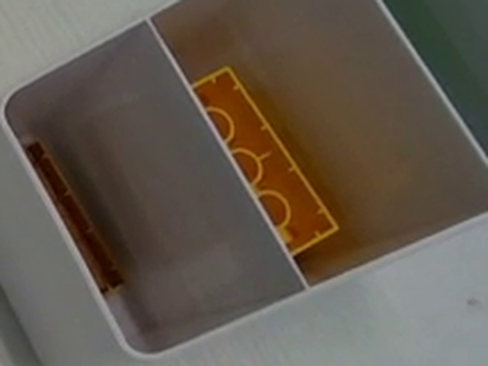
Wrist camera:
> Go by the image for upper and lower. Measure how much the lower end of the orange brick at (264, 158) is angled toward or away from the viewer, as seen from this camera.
1° toward the viewer
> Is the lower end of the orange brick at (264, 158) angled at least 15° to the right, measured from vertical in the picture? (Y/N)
Y
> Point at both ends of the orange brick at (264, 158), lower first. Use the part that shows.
(319, 247) and (211, 73)
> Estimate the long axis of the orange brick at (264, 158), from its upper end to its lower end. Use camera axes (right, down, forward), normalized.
x=0.49, y=0.87, z=0.00
